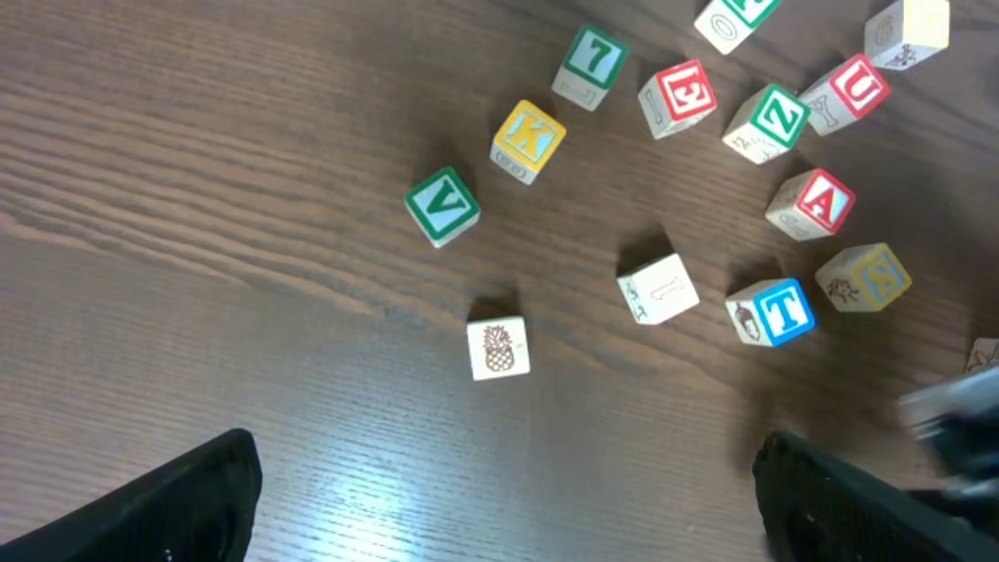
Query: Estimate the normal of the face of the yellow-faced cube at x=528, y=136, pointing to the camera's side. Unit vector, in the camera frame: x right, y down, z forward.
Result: (0.08, -0.04, -1.00)
